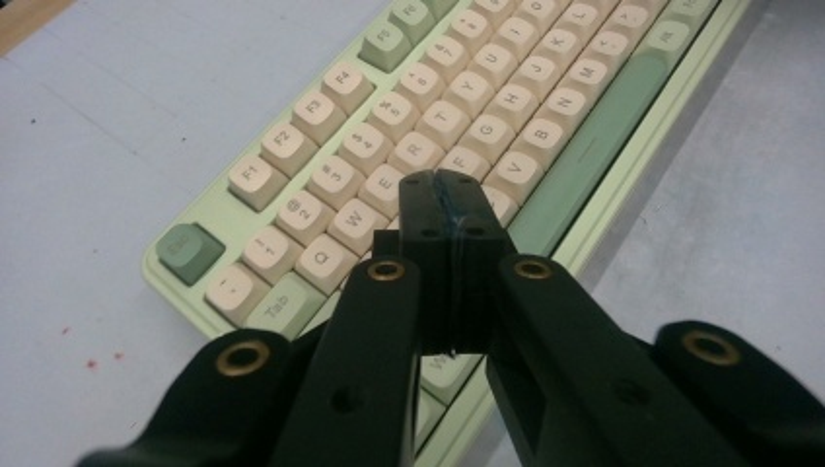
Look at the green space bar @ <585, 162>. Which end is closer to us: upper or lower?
The lower end.
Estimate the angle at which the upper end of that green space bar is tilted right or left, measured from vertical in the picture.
35 degrees right.
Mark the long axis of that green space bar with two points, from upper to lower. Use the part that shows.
<661, 55> and <522, 252>
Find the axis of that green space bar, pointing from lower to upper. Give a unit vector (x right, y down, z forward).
[0.61, -0.75, 0.25]
